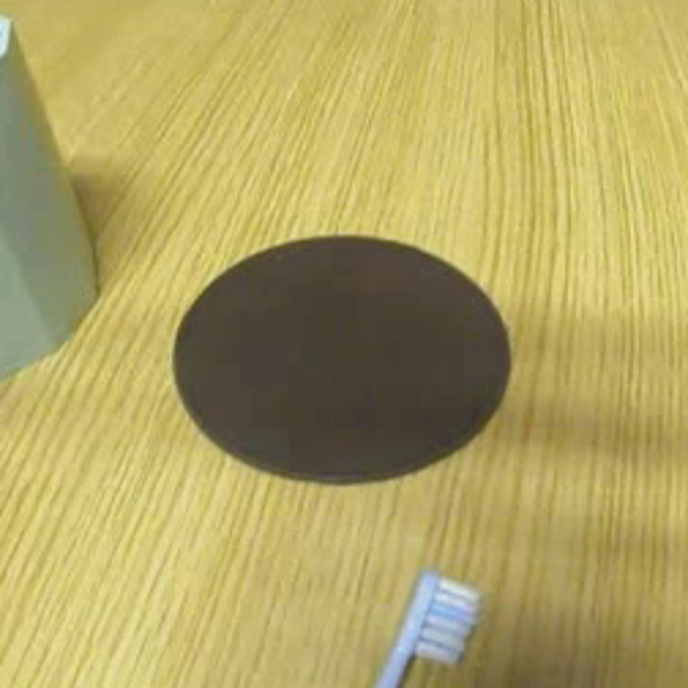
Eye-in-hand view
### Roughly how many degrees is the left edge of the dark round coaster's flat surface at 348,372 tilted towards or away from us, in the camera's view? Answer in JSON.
{"direction": "none", "degrees": 0}

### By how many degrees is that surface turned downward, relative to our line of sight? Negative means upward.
-38

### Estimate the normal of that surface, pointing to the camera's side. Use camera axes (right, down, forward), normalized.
[-0.01, -0.65, -0.76]

